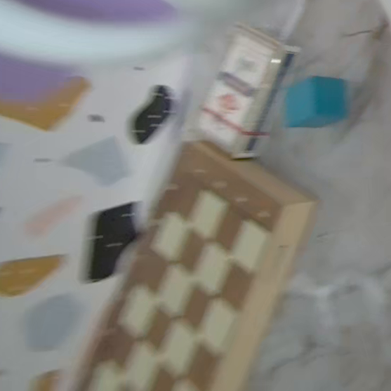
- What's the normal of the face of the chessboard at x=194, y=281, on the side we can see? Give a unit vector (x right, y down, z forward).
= [-0.82, -0.01, -0.57]
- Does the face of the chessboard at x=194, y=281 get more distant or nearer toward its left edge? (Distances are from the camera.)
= more distant
